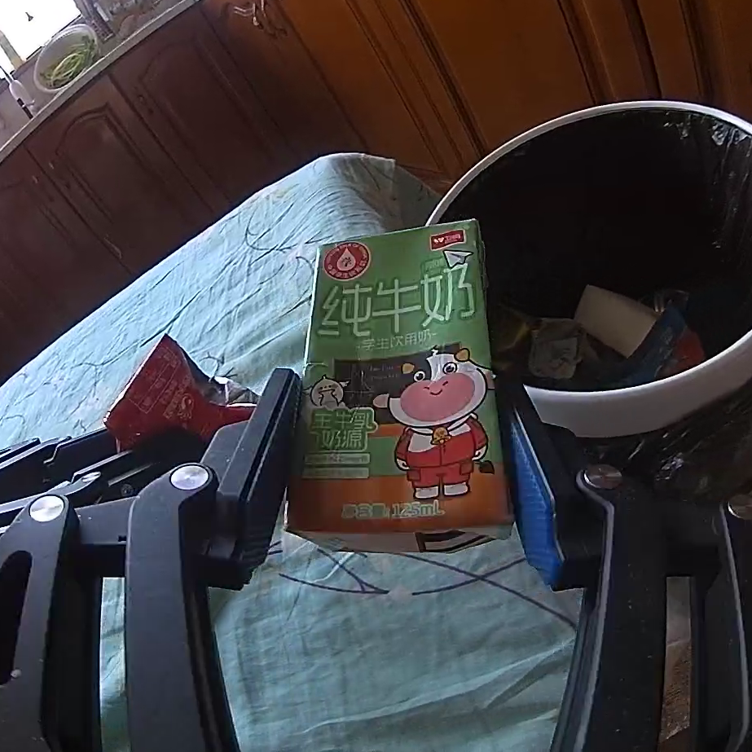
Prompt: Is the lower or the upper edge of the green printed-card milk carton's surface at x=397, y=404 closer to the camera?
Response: lower

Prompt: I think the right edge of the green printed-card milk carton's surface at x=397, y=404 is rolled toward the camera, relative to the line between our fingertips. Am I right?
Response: yep

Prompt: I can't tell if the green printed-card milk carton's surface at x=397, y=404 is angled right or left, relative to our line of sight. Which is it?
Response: left

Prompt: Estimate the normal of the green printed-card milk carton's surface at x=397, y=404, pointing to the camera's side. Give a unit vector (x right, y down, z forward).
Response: [-0.23, -0.46, -0.86]

